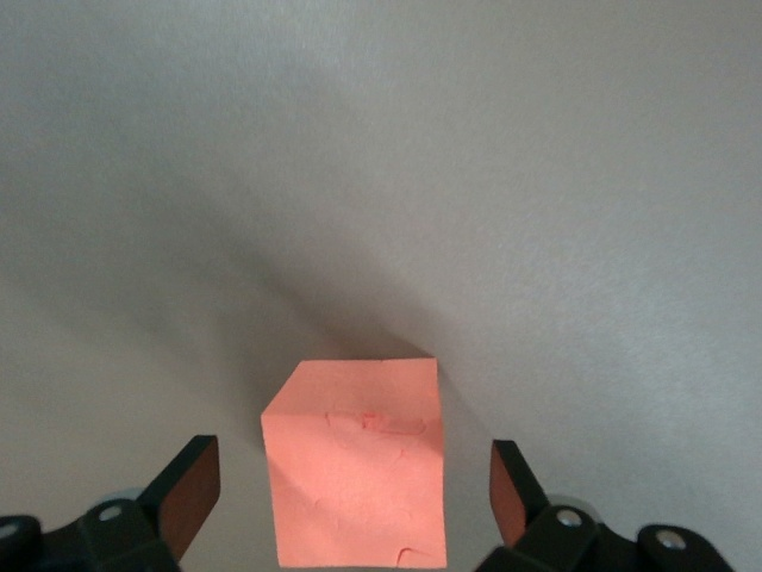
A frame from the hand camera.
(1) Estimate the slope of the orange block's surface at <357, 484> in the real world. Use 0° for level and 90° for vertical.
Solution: 3 deg
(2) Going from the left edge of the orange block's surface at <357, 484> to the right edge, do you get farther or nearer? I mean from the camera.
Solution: Nearer
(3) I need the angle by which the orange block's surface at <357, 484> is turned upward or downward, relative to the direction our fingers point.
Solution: Down by 4 deg
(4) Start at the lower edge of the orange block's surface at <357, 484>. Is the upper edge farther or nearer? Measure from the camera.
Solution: Nearer
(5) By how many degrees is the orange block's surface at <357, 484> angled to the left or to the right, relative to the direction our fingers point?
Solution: Left by 7 deg
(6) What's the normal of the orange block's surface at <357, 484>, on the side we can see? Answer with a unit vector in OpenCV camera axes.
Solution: (-0.12, 0.14, -0.98)
